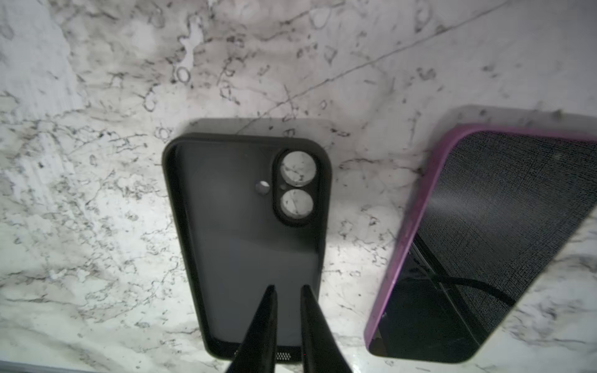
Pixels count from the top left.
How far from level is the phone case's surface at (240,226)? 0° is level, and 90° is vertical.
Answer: 2°
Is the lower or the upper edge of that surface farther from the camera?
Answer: lower
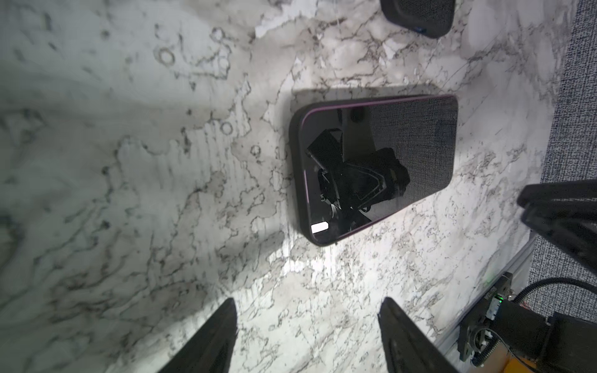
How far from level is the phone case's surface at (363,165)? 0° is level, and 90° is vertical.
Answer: 2°
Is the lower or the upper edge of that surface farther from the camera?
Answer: lower
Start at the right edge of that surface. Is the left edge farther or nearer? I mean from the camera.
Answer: nearer
